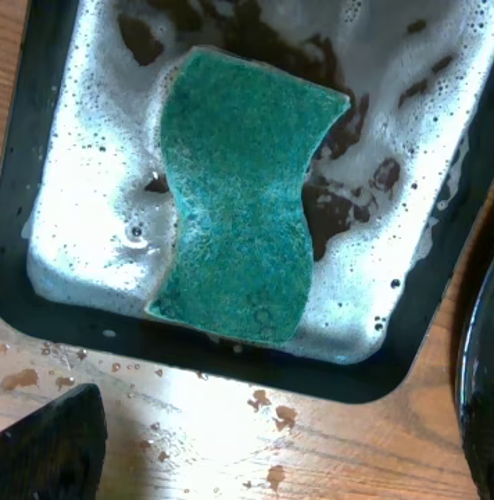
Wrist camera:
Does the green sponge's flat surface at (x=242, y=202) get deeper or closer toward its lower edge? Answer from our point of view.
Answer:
deeper
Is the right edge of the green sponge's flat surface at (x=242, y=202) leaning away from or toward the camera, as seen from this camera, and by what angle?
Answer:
2° away
